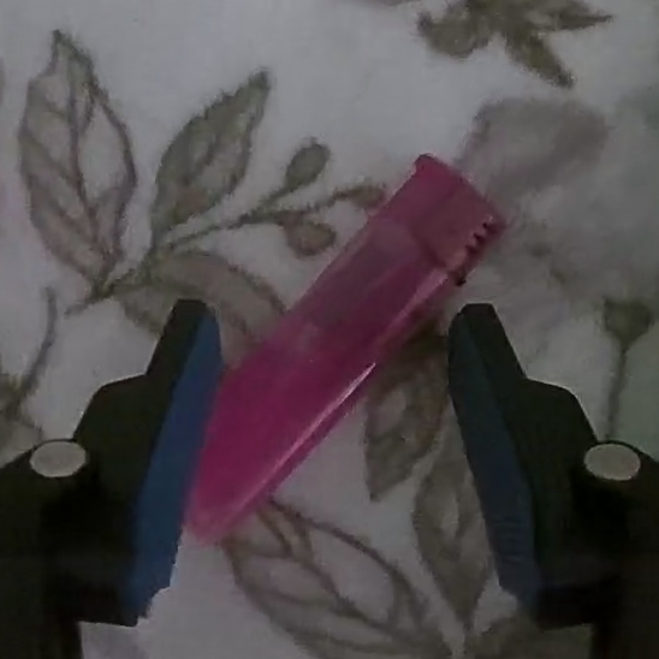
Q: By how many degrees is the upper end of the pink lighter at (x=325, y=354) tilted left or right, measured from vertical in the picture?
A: 39 degrees right.
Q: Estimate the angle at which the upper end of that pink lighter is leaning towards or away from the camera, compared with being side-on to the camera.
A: 5 degrees towards.
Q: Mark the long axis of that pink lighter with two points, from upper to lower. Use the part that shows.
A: (x=462, y=177) and (x=183, y=525)
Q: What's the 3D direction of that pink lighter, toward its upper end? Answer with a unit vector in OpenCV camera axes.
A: (0.62, -0.79, -0.05)
